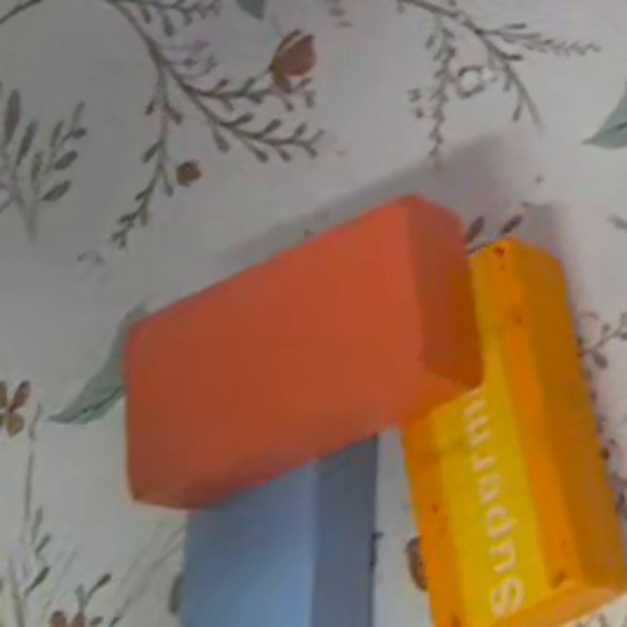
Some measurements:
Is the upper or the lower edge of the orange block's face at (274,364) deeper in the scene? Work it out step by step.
Normal (right, down, forward): x=-0.66, y=-0.21, z=-0.72
Result: The upper edge.
